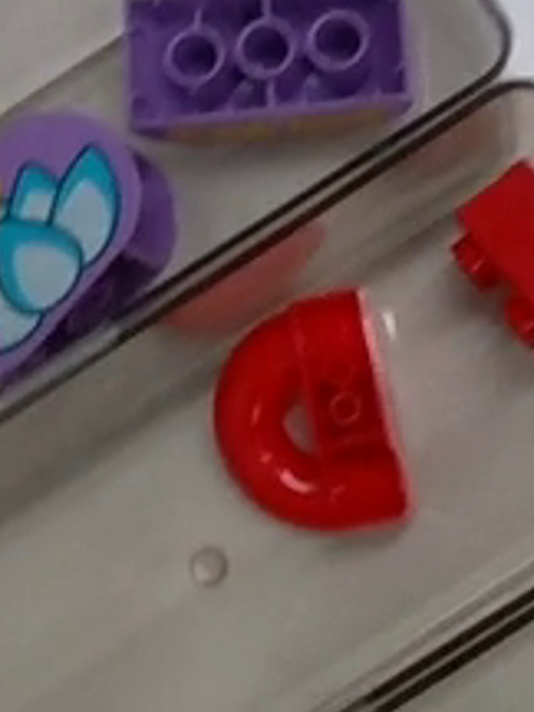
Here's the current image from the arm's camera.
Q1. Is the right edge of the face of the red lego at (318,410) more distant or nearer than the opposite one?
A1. Nearer.

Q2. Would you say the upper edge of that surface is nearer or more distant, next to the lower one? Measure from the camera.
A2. Nearer.

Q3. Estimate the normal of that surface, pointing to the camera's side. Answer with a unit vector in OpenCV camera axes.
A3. x=-0.40, y=0.12, z=-0.91

